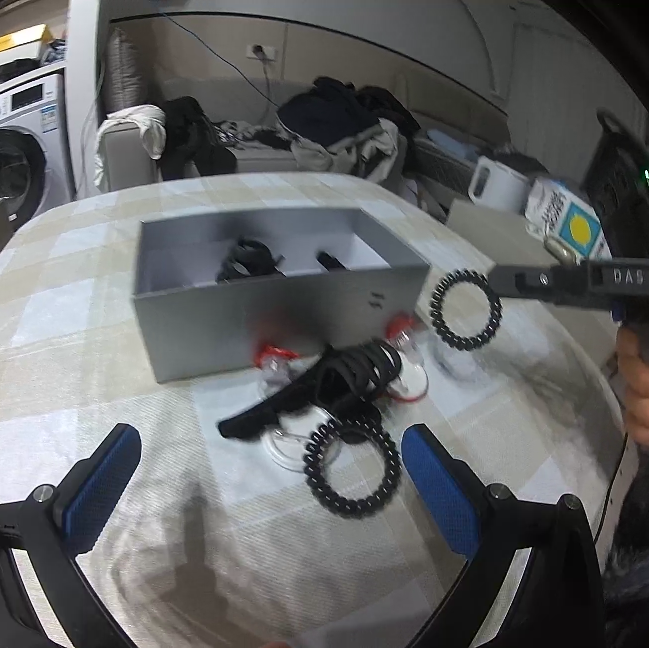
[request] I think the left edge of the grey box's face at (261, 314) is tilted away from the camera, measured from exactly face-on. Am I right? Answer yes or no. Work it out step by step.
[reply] Normal (right, down, forward): (0.42, 0.63, -0.65)
Result: No
